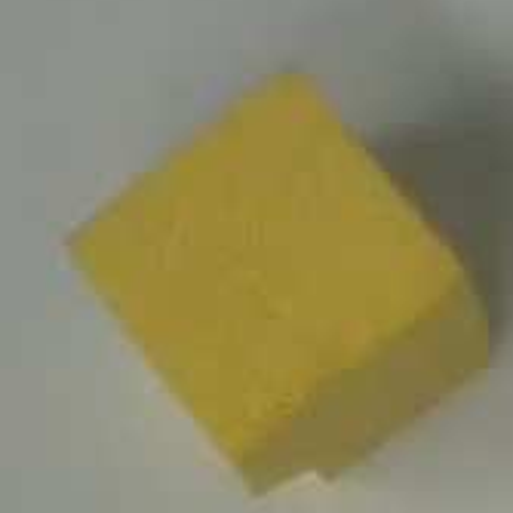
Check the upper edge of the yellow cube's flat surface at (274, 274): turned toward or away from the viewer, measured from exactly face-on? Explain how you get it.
Normal (right, down, forward): (-0.16, -0.28, -0.95)
Result: Away.
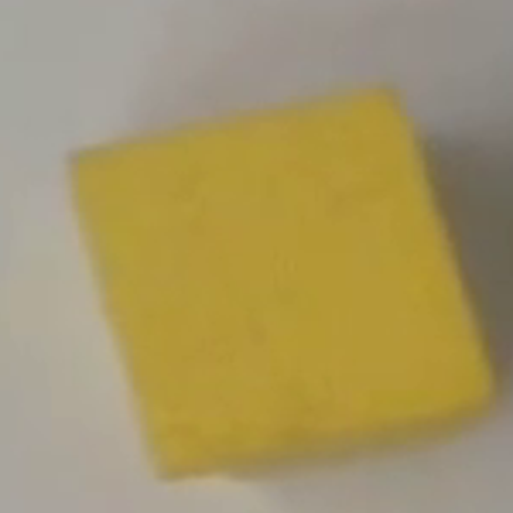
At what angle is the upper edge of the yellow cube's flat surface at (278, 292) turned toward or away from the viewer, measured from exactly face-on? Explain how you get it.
Normal (right, down, forward): (0.01, -0.13, -0.99)
Result: Away by 7 degrees.
